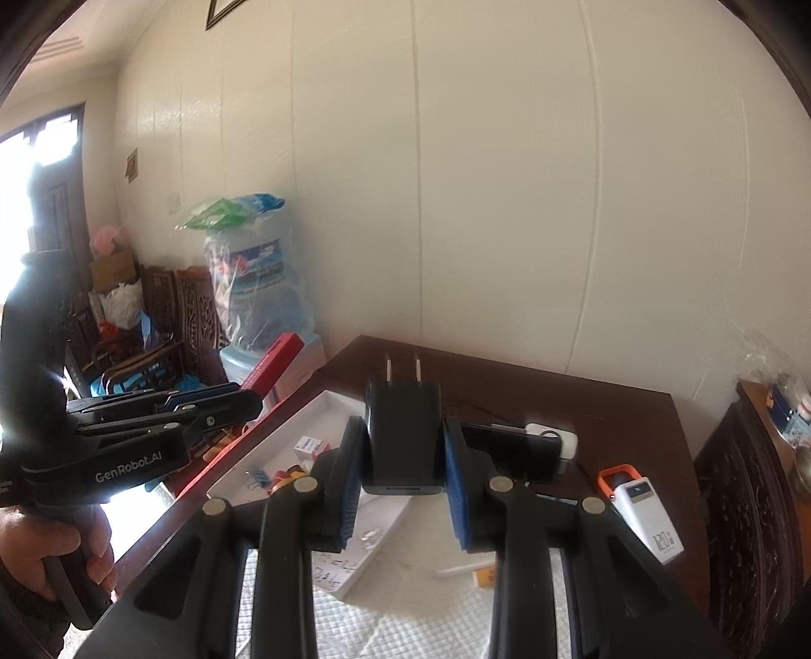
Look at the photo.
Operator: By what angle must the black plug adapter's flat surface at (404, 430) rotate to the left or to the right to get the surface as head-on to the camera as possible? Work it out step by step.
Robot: Normal (right, down, forward): [0.05, -0.58, -0.81]
Result: Turn it to the left by 3 degrees.
